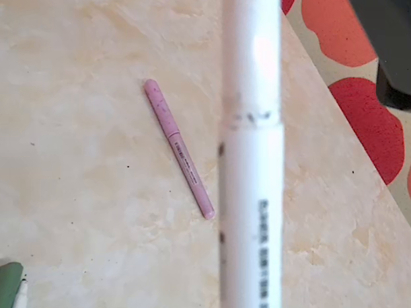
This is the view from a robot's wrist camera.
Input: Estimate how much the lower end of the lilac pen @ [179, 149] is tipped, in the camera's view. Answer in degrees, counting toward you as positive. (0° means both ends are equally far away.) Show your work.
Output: Ends: lower [211, 218]; upper [147, 79]
Axis, upper to lower (right, down, forward): [0.43, 0.86, -0.27]
Result: 18
